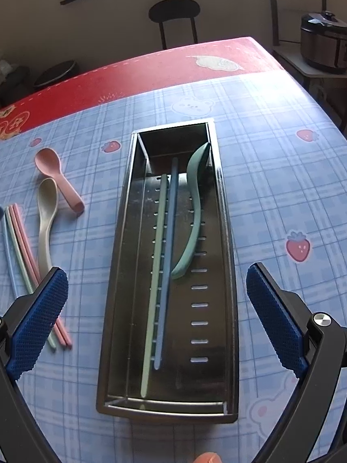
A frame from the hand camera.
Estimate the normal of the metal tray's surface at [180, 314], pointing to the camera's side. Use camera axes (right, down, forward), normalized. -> x=-0.17, y=-0.48, z=-0.86
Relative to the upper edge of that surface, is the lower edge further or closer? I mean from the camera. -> closer
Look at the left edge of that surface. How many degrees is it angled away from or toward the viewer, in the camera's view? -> 8° away
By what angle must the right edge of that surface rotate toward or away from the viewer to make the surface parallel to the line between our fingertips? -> turn it 14° away from the viewer
